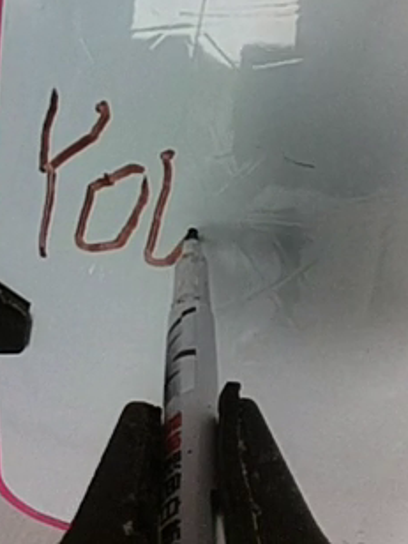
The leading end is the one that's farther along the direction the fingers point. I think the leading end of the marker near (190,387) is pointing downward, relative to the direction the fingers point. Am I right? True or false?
True.

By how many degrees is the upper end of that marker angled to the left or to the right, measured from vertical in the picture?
To the right by 1 degree.

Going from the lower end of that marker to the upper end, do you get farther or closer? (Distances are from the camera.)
Farther.

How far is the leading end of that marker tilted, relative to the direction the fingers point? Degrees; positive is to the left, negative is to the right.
-1

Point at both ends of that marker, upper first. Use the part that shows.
(193,230) and (187,543)

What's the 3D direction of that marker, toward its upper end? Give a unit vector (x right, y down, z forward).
x=-0.01, y=-0.42, z=0.91

